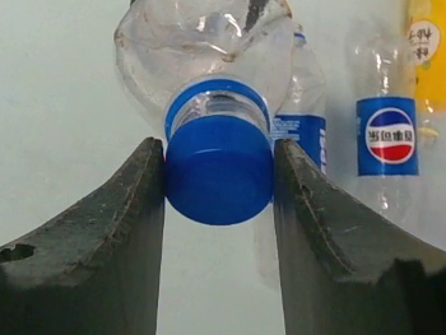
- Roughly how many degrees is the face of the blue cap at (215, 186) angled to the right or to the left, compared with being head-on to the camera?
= 1° right
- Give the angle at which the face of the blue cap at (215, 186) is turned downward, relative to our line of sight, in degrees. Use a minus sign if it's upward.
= 38
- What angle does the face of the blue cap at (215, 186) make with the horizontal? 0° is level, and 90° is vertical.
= 50°
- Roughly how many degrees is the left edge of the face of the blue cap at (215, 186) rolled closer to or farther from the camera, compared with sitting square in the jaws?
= 1° closer
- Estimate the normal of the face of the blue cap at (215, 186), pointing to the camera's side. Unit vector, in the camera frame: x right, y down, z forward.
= x=0.02, y=0.58, z=-0.81
